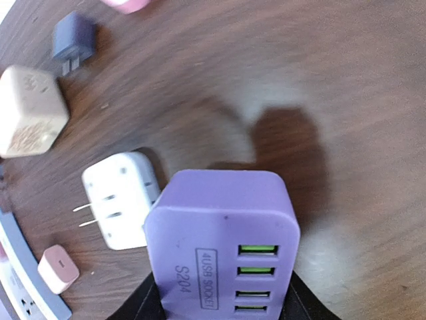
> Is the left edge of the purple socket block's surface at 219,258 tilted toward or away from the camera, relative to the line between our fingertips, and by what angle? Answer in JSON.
{"direction": "away", "degrees": 5}
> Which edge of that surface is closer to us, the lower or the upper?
Upper
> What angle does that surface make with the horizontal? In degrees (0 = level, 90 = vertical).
12°
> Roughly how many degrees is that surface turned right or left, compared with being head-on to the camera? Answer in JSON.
{"direction": "left", "degrees": 6}
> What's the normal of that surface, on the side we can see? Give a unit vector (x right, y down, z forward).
x=-0.11, y=0.21, z=-0.97
